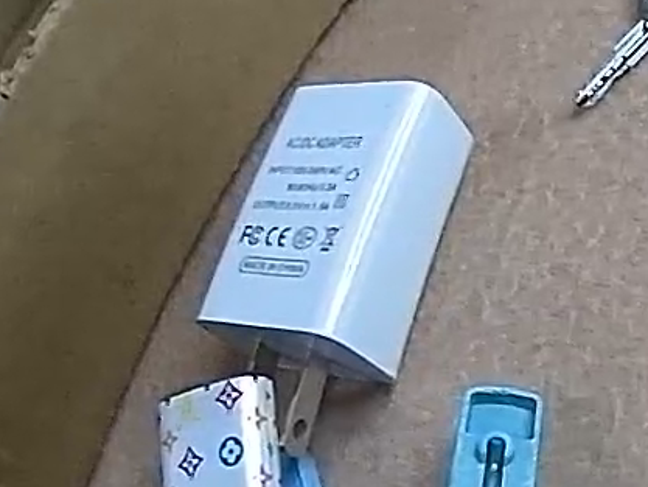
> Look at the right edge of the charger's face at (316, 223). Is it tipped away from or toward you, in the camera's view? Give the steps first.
Normal (right, down, forward): x=-0.55, y=-0.46, z=-0.69
Result: Toward me
